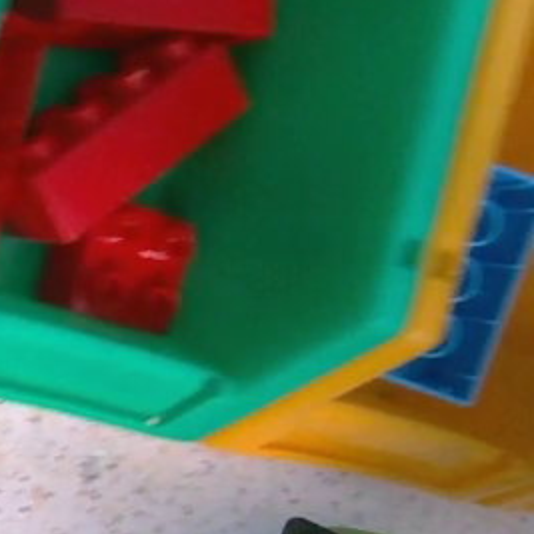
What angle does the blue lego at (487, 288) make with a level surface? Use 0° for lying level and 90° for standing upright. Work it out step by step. Ends: lower (450, 401); upper (525, 171)
Axis, upper to lower (right, down, forward): (-0.27, 0.95, -0.13)
Up: (0.73, 0.09, -0.68)
Result: 1 degree.
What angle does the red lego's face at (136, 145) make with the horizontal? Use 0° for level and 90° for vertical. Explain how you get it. Normal (right, down, forward): (0.72, 0.12, -0.68)
Up: (0.73, 0.09, -0.68)
Result: 2 degrees.
